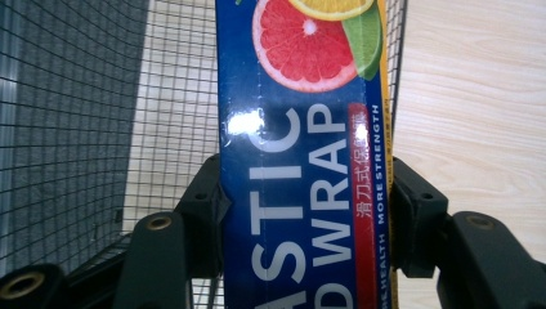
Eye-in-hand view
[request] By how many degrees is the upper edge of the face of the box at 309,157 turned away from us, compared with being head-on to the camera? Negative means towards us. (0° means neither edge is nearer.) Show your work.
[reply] Normal (right, down, forward): (-0.06, -0.06, -1.00)
Result: 3
